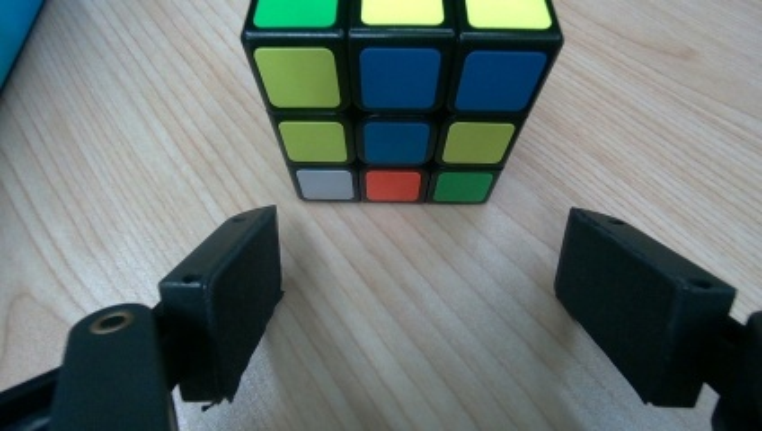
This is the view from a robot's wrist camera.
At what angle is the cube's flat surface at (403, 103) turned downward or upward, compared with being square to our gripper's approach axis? 44° down
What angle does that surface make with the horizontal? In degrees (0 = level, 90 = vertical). 89°
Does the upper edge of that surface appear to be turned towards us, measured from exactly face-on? yes
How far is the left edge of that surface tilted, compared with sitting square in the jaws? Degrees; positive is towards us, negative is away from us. 0
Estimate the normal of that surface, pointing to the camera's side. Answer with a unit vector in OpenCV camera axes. (-0.01, 0.88, -0.48)
